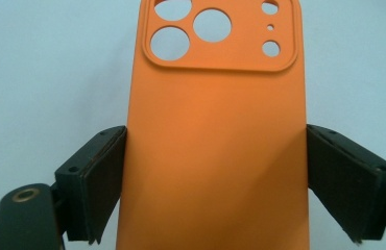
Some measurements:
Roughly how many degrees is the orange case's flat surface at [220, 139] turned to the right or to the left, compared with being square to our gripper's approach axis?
0 degrees
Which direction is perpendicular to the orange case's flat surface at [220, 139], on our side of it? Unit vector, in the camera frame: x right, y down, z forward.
[0.01, -0.15, -0.99]
